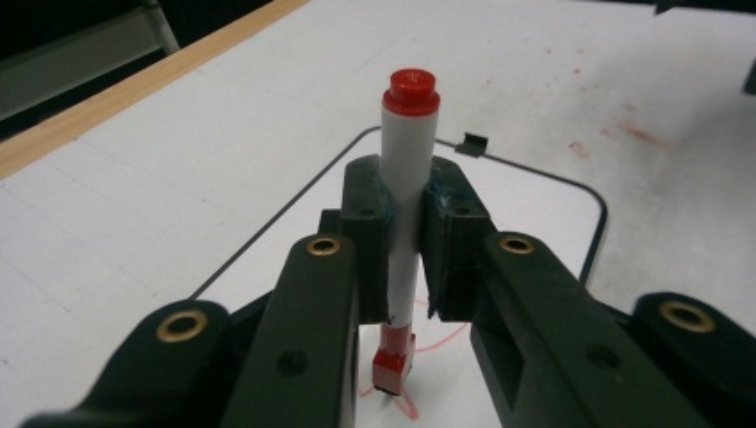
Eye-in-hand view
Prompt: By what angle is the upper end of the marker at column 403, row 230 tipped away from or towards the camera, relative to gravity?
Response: 18° away from the camera

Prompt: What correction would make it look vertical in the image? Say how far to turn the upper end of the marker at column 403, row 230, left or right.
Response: Turn it 3° left

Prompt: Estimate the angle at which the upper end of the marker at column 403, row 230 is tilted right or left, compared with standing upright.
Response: 5° right

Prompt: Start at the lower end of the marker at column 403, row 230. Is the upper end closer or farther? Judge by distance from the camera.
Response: Closer

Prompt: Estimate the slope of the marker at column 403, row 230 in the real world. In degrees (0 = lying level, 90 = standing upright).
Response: 72°

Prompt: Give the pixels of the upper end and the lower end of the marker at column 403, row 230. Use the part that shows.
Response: column 411, row 70 and column 395, row 394

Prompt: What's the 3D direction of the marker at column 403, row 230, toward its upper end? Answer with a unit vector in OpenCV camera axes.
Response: (0.01, -0.86, -0.50)

